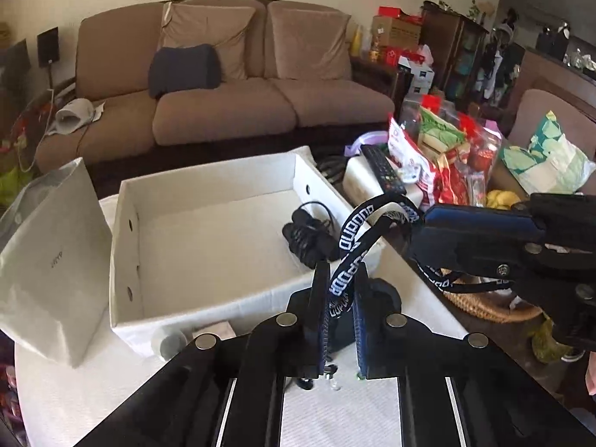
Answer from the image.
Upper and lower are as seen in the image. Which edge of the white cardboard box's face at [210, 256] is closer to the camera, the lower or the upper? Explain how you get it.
Normal (right, down, forward): x=0.09, y=-0.72, z=-0.69
Result: The lower edge
